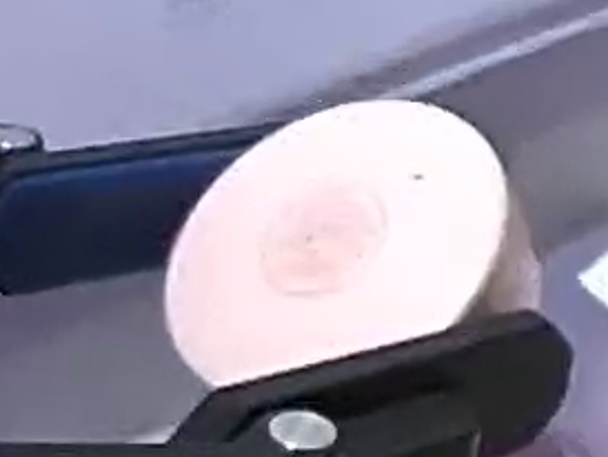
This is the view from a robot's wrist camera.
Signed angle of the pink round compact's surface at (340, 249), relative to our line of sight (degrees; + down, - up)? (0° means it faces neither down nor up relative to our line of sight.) -39
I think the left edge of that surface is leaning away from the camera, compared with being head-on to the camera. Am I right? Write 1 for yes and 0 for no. 1
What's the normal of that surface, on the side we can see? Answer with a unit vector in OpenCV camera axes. x=-0.38, y=-0.59, z=-0.71
